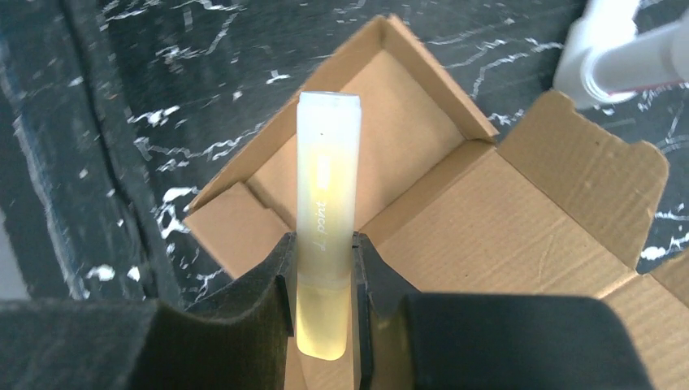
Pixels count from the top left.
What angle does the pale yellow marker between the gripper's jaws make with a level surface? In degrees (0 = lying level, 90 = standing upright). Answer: 9 degrees
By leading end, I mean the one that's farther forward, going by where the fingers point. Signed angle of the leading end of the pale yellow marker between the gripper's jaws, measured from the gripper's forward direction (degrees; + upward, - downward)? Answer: 59
